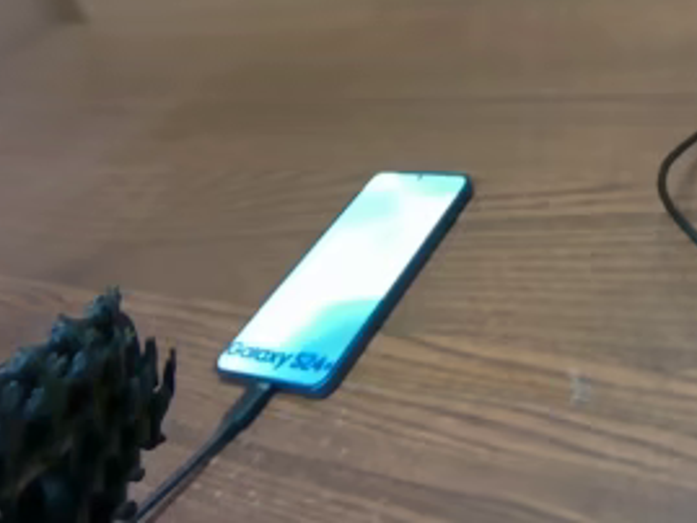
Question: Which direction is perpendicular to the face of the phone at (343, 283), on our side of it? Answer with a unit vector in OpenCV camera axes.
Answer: [-0.39, -0.73, -0.56]

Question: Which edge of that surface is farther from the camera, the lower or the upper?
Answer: upper

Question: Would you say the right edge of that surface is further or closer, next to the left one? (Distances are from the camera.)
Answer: closer

